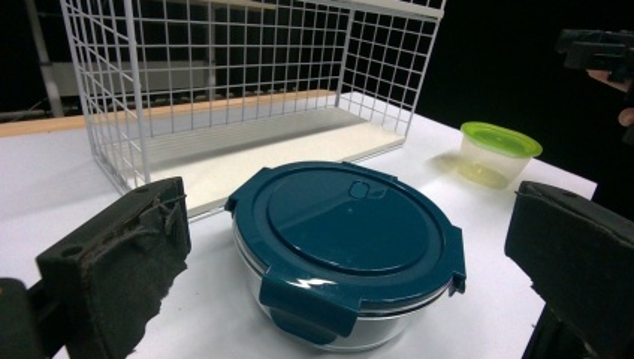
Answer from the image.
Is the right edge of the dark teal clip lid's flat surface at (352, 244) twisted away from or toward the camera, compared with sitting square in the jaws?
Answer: Away.
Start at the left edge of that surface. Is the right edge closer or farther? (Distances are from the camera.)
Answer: Farther.
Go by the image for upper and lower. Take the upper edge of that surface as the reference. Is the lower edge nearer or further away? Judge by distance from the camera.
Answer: Nearer.
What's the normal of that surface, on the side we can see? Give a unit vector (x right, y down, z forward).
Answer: (0.15, -0.86, -0.50)
